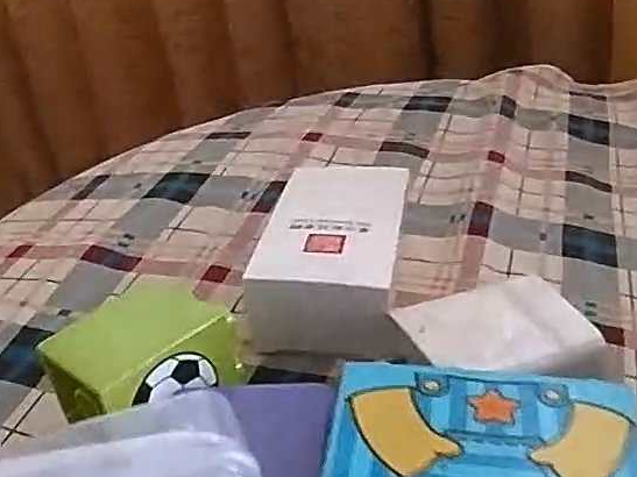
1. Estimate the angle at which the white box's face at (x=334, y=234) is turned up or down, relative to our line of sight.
60 degrees up
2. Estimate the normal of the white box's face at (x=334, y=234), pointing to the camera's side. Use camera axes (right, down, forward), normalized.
(-0.08, -0.86, -0.50)
